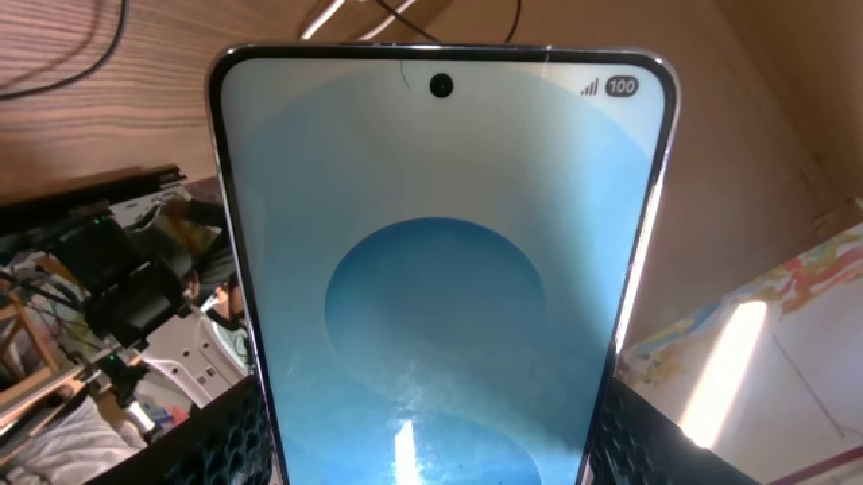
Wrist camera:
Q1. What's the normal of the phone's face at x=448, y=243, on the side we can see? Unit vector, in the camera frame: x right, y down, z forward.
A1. x=-0.04, y=0.40, z=-0.91

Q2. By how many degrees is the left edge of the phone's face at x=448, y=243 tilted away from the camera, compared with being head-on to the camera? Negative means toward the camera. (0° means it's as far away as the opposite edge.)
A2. 0

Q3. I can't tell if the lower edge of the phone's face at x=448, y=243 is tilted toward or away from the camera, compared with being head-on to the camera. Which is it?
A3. away from the camera

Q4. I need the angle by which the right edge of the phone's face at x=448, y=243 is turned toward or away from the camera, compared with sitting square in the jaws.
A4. 2° toward the camera

